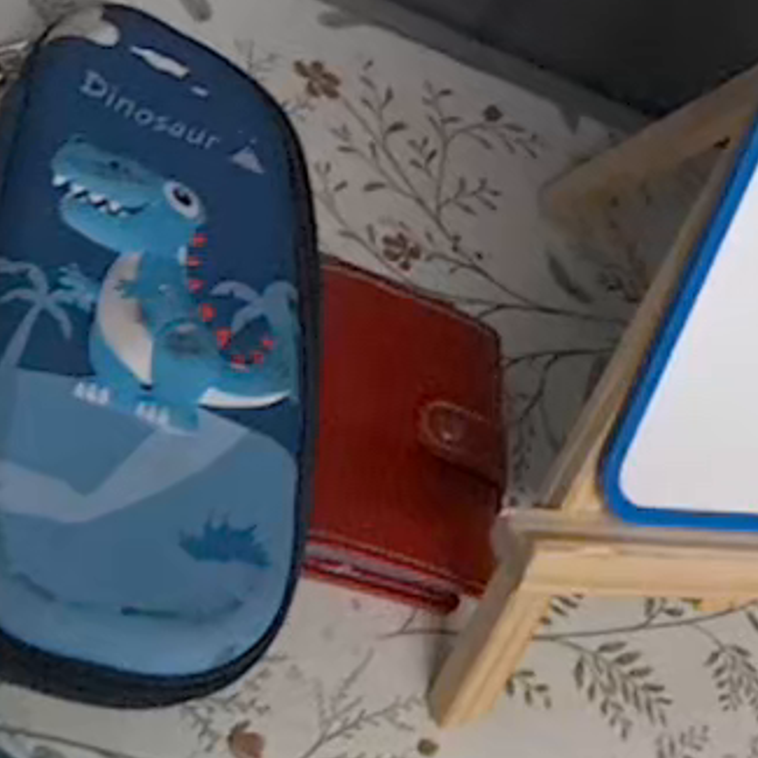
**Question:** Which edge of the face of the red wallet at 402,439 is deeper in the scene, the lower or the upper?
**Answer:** upper

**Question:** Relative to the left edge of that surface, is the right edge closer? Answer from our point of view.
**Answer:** no

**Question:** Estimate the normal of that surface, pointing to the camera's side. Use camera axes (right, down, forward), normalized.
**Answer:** [0.47, -0.50, -0.73]

